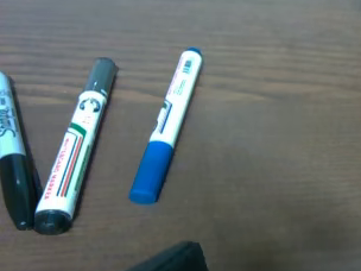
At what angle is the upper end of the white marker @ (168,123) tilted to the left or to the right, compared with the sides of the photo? 19 degrees right
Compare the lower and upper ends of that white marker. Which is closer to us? lower
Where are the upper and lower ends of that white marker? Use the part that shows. (195,48) and (140,203)
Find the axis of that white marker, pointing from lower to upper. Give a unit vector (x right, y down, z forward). x=0.22, y=-0.77, z=0.60
